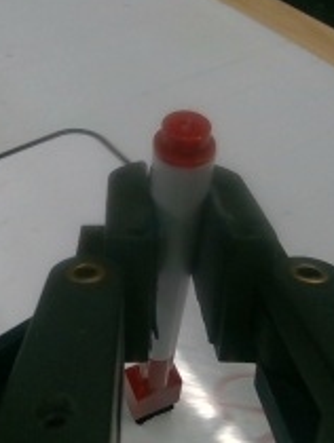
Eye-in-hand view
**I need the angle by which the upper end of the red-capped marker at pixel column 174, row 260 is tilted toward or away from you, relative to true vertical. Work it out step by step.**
Ends: upper column 189, row 111; lower column 156, row 423
Axis, lower to upper (right, down, forward): (0.07, -0.78, -0.62)
Up: (0.16, -0.64, -0.75)
Result: 10 deg away

